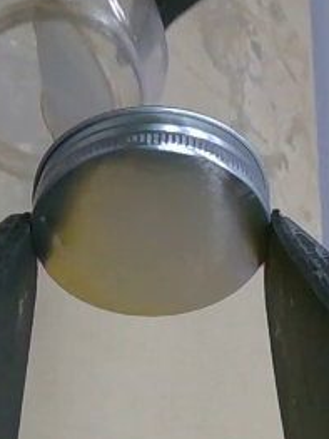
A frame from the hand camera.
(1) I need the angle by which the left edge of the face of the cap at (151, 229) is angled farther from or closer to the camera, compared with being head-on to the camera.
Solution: farther by 1 degree
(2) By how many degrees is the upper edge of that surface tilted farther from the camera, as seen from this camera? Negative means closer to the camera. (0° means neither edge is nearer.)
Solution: -44
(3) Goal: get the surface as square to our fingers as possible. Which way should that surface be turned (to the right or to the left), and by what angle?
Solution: 0 degrees
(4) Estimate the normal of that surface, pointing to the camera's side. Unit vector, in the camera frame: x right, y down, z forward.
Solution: x=0.01, y=0.69, z=-0.73
